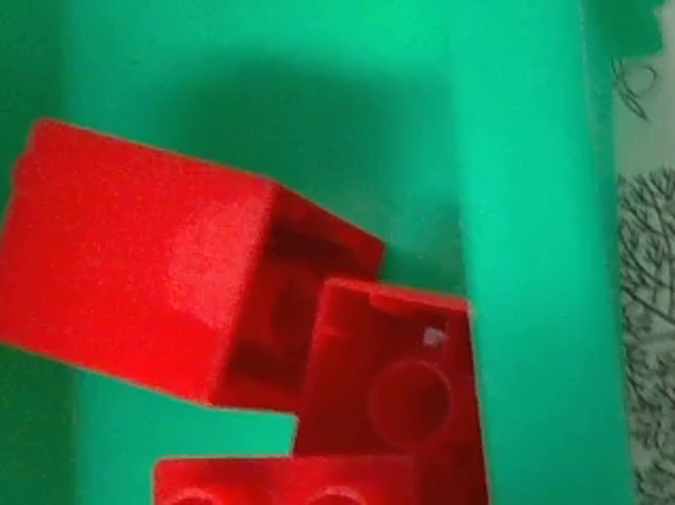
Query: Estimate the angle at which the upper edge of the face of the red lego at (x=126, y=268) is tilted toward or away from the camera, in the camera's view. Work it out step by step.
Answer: Normal (right, down, forward): [-0.45, -0.22, -0.86]
Result: 14 deg away
